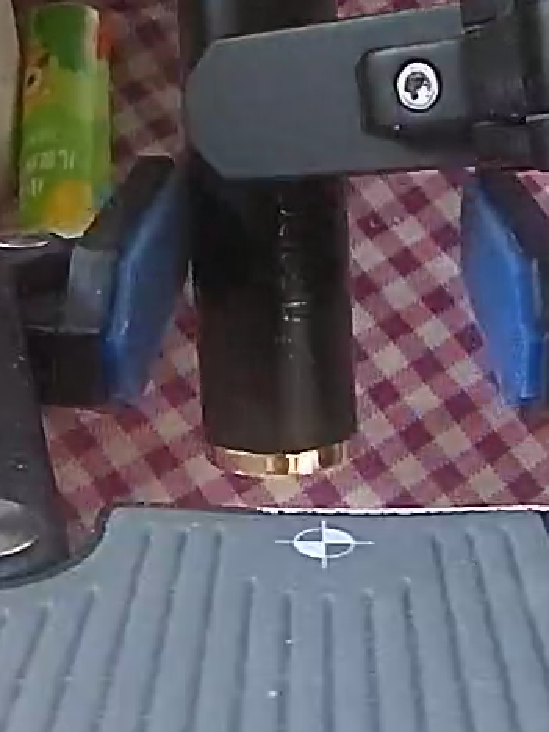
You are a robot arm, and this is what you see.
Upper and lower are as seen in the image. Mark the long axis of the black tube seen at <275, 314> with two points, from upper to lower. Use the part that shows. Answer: <265, 151> and <286, 475>
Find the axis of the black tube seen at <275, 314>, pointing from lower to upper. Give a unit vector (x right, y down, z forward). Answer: (-0.06, -0.97, -0.25)
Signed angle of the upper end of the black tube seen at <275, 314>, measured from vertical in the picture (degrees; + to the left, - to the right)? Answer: 4
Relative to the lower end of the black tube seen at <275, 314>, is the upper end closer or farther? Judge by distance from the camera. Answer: Closer.
